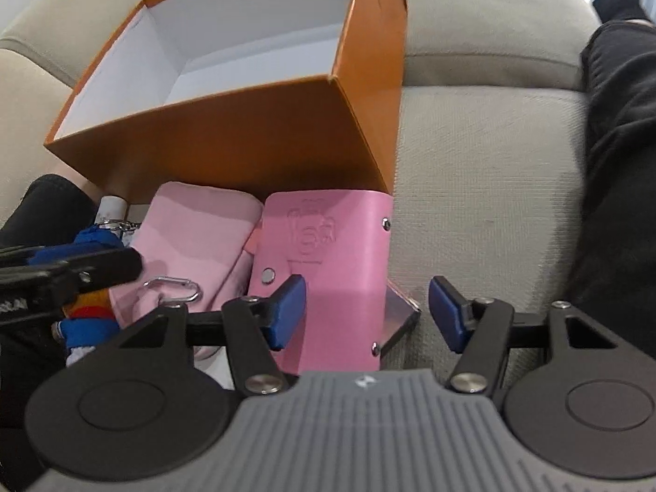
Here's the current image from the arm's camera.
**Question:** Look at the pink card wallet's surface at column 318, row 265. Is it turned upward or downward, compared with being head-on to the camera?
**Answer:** up

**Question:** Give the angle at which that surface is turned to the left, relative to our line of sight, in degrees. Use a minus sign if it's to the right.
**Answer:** 25

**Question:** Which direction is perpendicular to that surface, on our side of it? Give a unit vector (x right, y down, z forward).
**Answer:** x=-0.39, y=-0.31, z=-0.87

